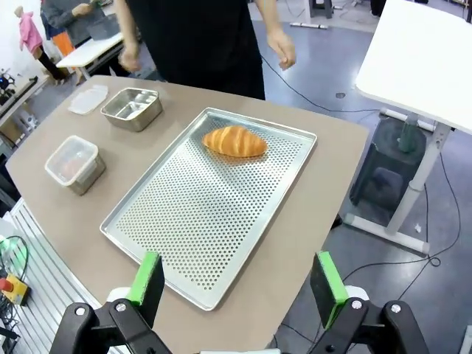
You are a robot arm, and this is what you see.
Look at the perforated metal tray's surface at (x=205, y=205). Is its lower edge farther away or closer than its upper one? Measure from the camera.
Closer.

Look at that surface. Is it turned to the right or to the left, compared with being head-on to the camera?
To the left.

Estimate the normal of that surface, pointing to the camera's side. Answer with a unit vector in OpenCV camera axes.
[-0.20, -0.61, -0.77]

